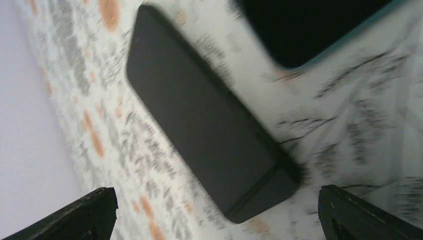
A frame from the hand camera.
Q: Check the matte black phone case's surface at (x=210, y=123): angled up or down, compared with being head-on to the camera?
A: down
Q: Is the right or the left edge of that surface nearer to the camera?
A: the right edge
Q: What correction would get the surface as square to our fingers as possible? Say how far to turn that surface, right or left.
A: turn it 41 degrees right
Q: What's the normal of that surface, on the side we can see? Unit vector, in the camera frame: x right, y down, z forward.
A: [-0.67, 0.28, -0.69]
